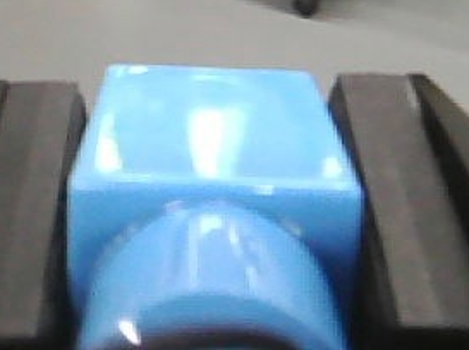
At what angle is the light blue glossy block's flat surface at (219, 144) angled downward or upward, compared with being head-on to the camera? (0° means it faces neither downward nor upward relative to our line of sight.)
51° upward

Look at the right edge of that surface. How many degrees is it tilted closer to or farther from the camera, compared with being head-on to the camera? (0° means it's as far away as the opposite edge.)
8° farther from the camera

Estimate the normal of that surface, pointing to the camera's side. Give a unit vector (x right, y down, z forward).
[0.09, -0.76, -0.65]

